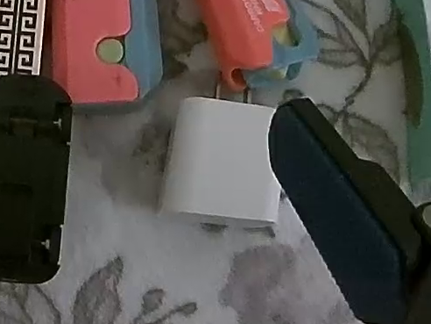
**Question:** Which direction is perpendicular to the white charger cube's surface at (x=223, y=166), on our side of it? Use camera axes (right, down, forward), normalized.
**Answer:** (0.19, -0.16, -0.97)

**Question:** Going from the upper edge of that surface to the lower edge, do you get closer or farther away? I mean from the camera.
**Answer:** closer

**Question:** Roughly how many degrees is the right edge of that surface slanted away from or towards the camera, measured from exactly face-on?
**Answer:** 12° away

